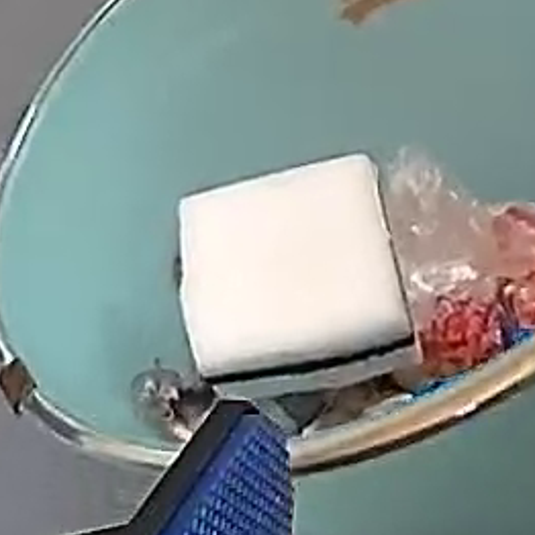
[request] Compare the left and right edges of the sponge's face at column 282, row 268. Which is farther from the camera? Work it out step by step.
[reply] Normal (right, down, forward): x=-0.28, y=-0.40, z=-0.87
Result: the left edge
